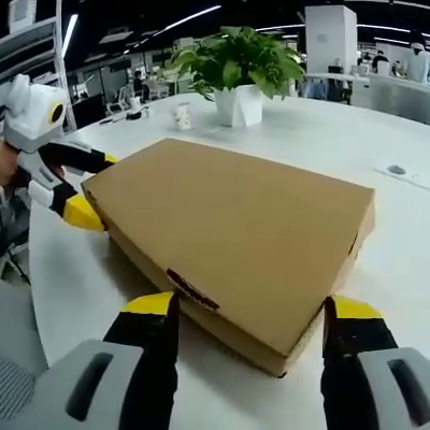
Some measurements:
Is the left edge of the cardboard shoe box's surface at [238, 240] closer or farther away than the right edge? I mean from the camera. Farther away
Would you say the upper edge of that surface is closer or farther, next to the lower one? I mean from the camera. Farther
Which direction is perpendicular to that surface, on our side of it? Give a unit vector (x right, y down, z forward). x=-0.18, y=-0.77, z=-0.61
